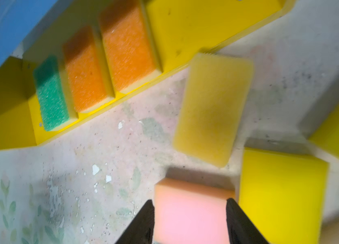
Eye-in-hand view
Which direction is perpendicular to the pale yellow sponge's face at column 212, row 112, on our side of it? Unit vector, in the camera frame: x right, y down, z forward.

x=-0.41, y=0.01, z=-0.91

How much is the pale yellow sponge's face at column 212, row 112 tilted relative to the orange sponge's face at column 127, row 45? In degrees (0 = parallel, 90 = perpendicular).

4°

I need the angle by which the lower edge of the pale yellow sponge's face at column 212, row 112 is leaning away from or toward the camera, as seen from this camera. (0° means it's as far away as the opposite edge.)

3° toward the camera

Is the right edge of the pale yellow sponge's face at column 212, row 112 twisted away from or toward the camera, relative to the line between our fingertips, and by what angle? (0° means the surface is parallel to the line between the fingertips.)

17° toward the camera

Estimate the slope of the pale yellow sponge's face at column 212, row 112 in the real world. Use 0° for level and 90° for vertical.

4°

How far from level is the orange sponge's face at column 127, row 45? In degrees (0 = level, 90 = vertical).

2°

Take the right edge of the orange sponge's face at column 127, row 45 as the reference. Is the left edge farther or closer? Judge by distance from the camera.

Farther

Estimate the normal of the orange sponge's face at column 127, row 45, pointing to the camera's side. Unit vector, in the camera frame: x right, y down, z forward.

x=-0.47, y=0.03, z=-0.88

